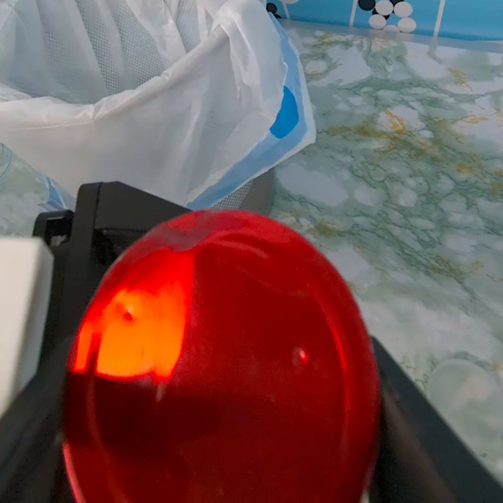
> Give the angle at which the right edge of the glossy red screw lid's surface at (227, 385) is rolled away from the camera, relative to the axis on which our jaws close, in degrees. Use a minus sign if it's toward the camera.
-4
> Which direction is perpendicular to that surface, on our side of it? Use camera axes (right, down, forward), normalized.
(0.04, -0.03, -1.00)
